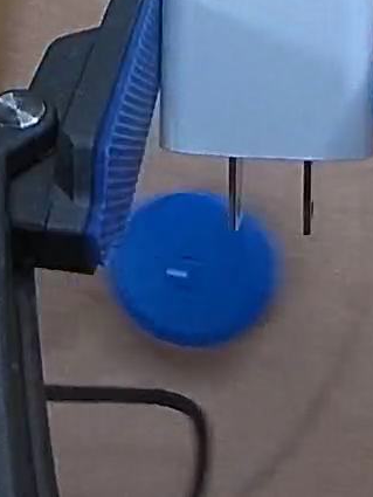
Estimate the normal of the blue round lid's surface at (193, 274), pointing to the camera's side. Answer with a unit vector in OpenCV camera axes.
x=-0.29, y=0.16, z=-0.94
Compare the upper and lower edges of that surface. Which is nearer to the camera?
Upper
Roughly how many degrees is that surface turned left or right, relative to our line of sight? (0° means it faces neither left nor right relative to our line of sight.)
Left by 17°
